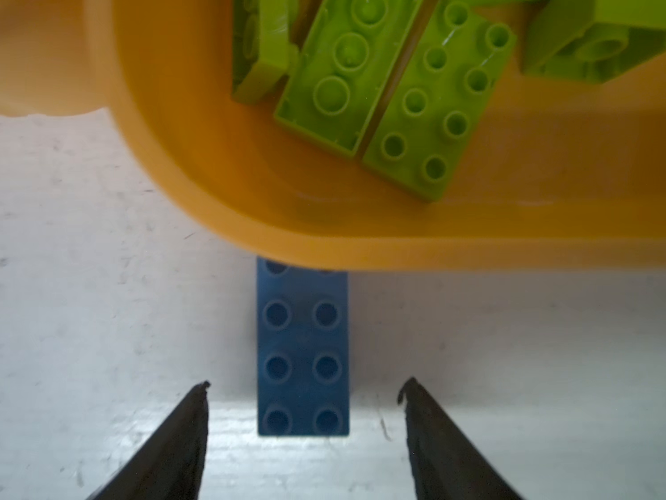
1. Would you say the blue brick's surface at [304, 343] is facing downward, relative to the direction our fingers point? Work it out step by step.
Normal (right, down, forward): [0.07, 0.05, -1.00]
Fingers: [-0.08, -0.51, 0.85]
Result: no
